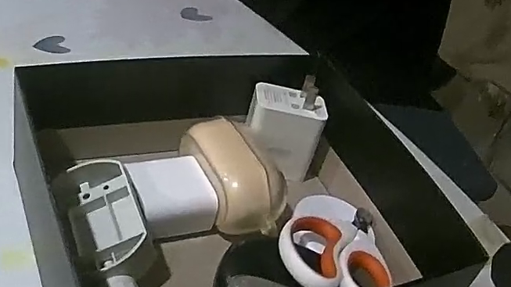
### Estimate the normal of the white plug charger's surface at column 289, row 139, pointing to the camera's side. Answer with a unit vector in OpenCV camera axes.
x=0.07, y=0.57, z=-0.82

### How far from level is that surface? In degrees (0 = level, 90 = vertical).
87 degrees

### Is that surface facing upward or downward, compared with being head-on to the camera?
down

